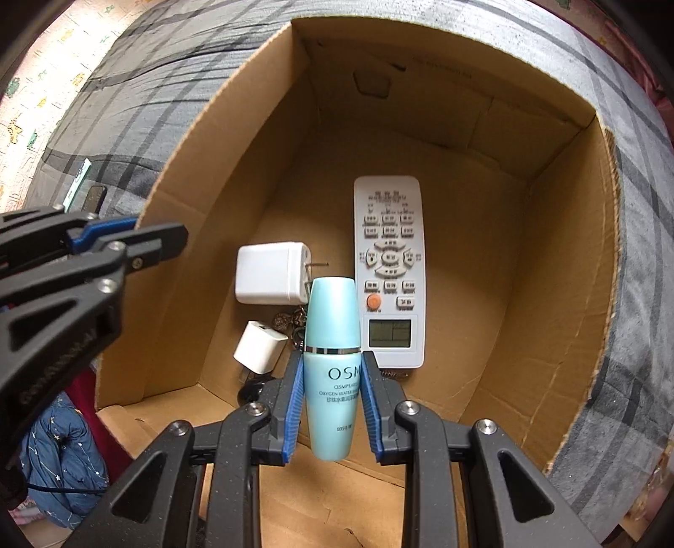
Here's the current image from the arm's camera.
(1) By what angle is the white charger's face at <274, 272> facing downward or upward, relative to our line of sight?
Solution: 14 deg upward
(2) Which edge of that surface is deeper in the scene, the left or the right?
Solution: the left edge
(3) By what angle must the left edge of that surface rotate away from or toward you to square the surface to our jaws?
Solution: turn it 10 deg toward me
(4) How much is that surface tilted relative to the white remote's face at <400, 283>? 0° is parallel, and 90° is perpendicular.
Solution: 8 deg
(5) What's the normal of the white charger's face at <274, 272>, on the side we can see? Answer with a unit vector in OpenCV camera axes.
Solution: (-0.14, -0.22, -0.97)
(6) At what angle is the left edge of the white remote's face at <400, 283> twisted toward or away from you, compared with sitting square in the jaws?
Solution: 10 deg away from me
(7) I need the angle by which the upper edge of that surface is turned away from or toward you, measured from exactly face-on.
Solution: 3 deg away from me
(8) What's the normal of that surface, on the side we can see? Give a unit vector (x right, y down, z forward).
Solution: (-0.16, -0.08, -0.98)
